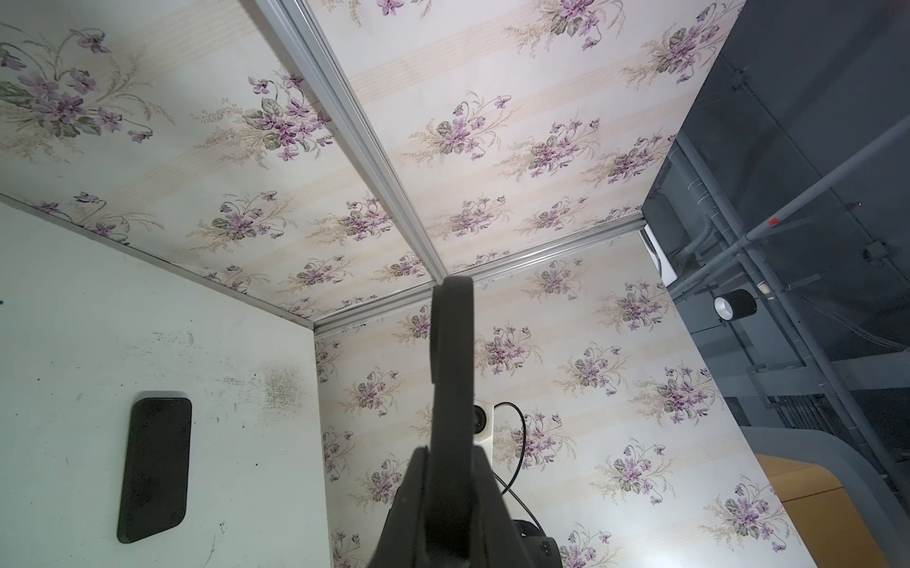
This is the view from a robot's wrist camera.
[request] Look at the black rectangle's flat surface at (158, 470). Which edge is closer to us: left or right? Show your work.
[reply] Normal (right, down, forward): x=0.94, y=-0.30, z=-0.14
Result: Left
